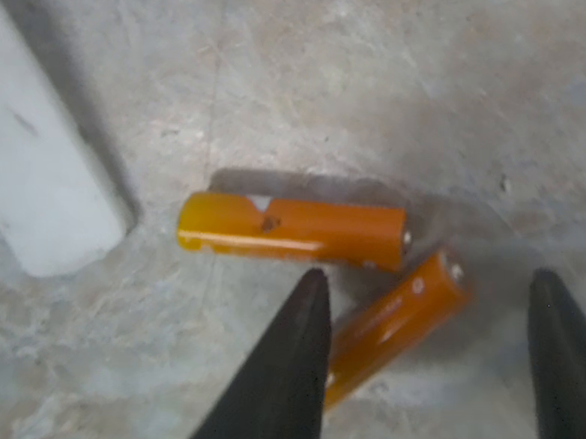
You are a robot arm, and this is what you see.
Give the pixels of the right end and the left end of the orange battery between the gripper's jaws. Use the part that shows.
410,244 and 179,217

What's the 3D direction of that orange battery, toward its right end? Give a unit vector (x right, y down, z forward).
[0.93, 0.14, -0.35]

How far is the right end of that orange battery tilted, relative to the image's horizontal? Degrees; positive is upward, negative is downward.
-7

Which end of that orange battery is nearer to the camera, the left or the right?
The right end.

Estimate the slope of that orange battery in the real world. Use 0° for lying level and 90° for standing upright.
3°.

